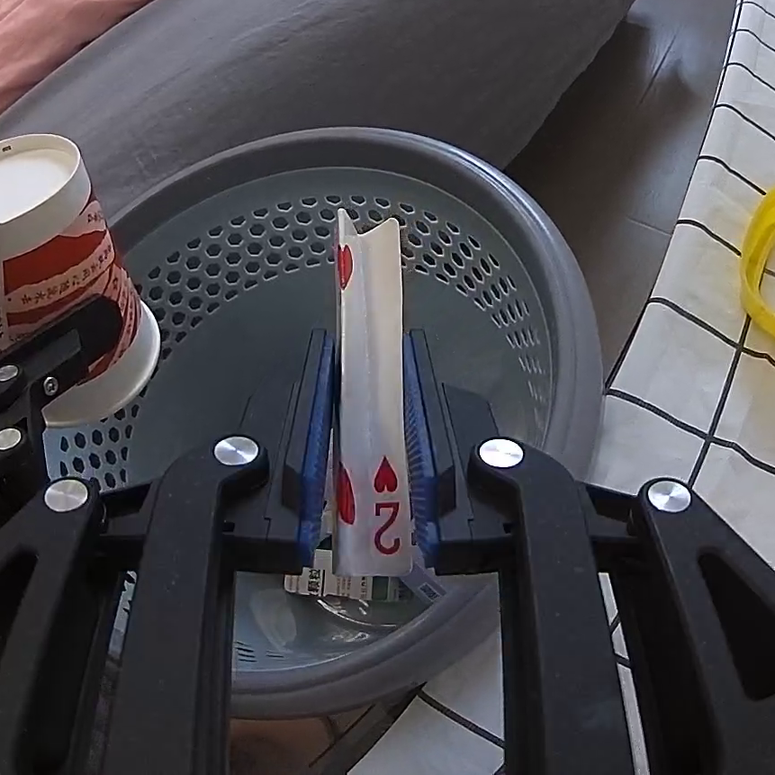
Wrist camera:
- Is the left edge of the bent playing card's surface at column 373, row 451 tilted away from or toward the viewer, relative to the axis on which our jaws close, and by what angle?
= Toward by 9 deg.
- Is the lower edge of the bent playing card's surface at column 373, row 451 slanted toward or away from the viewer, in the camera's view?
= Toward.
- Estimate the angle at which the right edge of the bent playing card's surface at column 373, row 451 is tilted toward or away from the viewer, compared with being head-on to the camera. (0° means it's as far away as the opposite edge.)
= Away by 10 deg.
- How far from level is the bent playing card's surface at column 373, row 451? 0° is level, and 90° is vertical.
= 21 deg.
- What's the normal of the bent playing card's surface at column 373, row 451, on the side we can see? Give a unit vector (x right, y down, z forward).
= x=0.19, y=-0.40, z=-0.90
